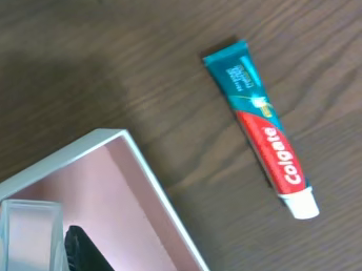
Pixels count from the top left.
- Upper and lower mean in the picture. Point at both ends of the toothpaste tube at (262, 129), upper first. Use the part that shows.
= (222, 49) and (308, 218)
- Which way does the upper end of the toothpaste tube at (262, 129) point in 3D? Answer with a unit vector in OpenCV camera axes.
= [-0.40, -0.91, -0.09]
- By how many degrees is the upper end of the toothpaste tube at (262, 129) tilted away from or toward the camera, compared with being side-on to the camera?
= 9 degrees toward
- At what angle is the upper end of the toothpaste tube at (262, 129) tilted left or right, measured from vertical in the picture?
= 27 degrees left
